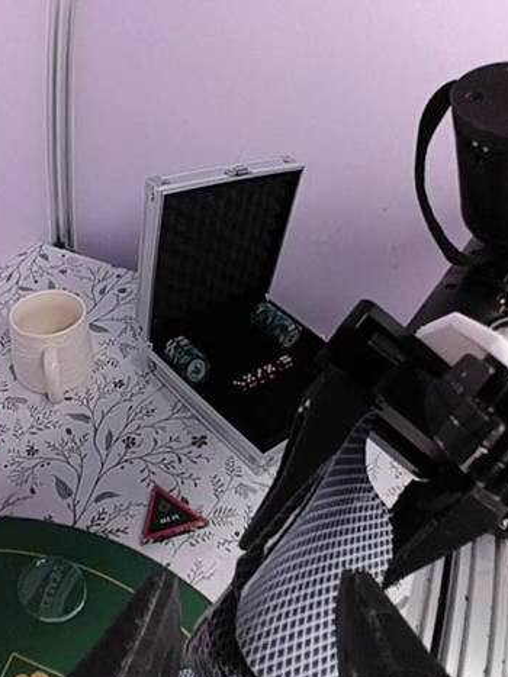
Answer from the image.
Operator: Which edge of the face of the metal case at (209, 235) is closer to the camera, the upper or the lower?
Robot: The upper edge
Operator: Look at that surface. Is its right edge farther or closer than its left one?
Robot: Farther
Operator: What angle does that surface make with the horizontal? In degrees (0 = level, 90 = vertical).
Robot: 83°
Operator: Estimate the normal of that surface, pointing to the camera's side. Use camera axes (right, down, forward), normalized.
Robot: x=0.66, y=0.61, z=-0.44
